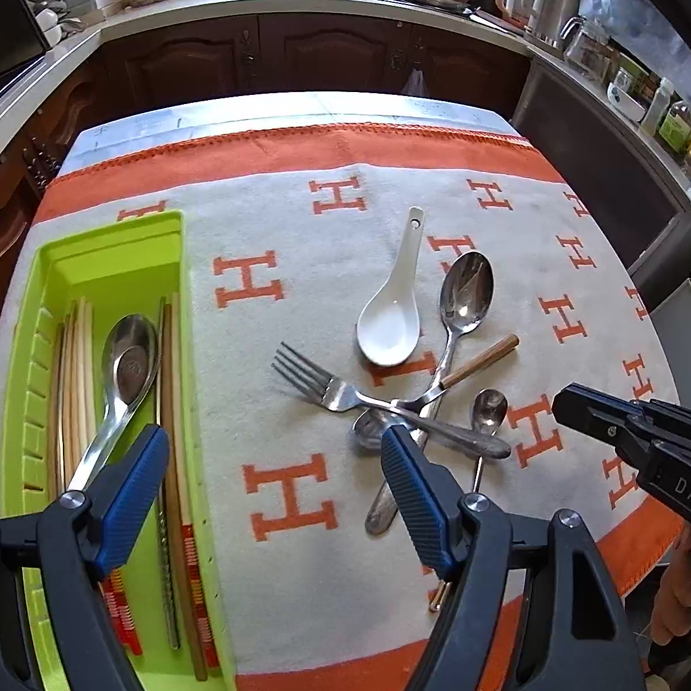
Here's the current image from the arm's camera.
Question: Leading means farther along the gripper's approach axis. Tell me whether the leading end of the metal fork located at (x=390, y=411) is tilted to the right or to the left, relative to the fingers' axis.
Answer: to the left

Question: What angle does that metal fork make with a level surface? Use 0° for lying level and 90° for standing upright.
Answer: 3 deg

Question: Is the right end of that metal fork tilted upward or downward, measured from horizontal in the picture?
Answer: downward

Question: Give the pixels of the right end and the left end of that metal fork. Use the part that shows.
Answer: (x=510, y=454) and (x=269, y=366)

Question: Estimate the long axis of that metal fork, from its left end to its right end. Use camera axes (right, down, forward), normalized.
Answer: x=0.94, y=0.33, z=-0.06

